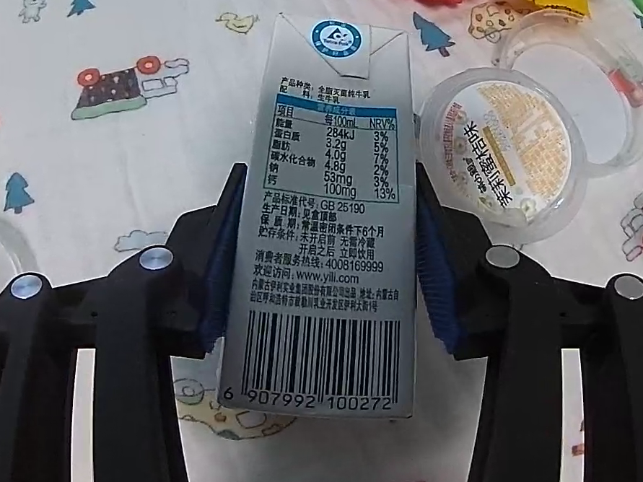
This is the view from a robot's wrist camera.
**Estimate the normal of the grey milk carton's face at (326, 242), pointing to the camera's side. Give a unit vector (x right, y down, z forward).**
[0.10, -0.24, -0.96]

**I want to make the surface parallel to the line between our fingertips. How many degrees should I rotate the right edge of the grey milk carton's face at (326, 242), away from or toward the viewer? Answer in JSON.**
{"turn": "toward", "degrees": 5}

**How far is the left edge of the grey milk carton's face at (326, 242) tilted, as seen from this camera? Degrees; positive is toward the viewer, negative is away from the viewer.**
7

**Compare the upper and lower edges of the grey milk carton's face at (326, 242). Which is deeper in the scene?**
Upper

